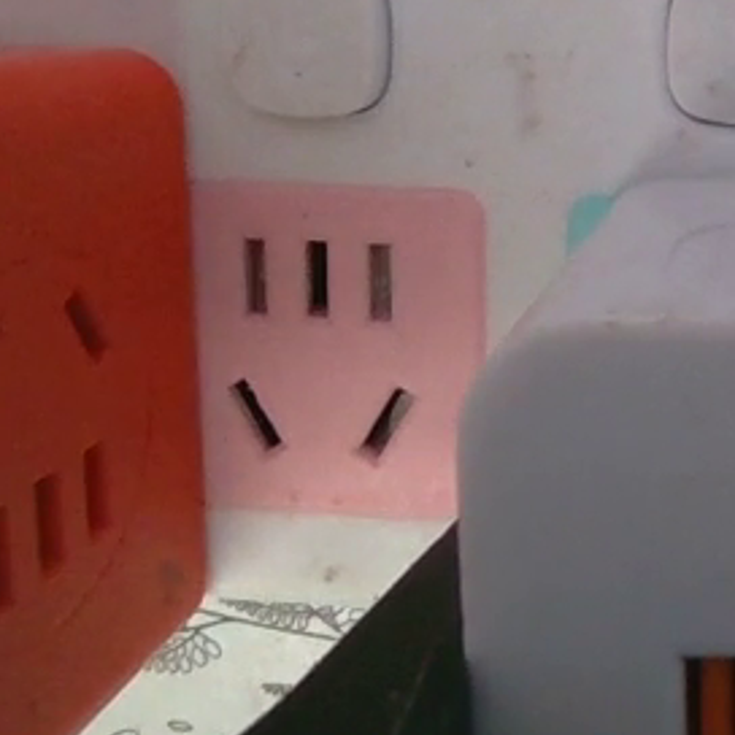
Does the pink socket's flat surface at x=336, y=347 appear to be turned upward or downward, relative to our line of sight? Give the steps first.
Normal (right, down, forward): x=-0.35, y=0.31, z=-0.88
Result: downward

